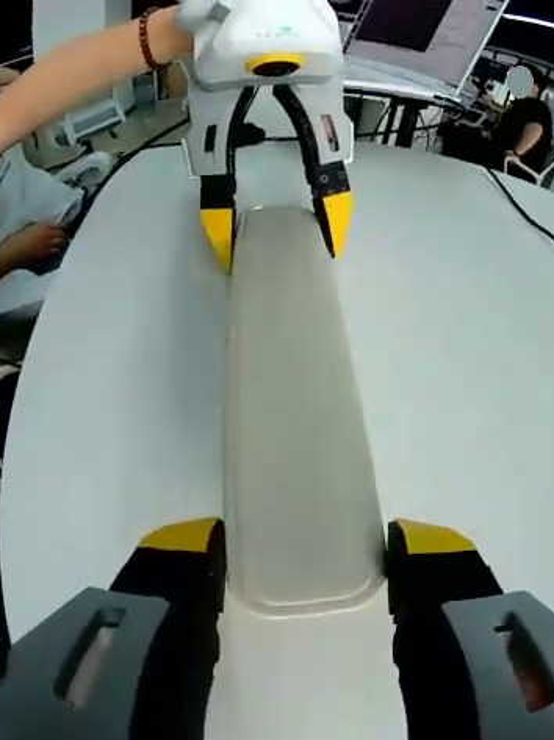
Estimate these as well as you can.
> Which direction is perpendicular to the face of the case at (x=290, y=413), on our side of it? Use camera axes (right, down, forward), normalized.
x=-0.02, y=-0.55, z=-0.84
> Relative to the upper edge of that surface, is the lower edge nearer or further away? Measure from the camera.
nearer
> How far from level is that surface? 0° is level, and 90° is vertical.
3 deg
